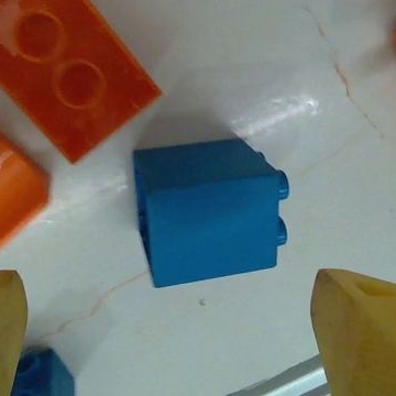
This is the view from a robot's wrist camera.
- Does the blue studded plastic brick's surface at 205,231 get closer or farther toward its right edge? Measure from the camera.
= Farther.
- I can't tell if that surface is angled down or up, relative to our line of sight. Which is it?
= Down.
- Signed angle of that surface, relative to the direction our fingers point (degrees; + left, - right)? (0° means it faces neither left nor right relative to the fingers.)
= -11
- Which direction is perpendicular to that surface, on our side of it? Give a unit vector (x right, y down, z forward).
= [0.26, 0.42, -0.87]
